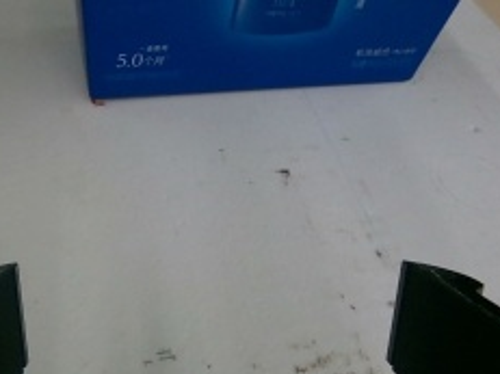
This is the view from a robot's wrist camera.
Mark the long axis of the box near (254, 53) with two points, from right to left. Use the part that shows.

(448, 47) and (84, 59)

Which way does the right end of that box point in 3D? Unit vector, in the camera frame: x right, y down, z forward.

[0.94, -0.06, 0.35]

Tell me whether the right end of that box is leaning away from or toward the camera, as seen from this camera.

Away.

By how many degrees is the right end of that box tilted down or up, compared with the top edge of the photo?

2° up.

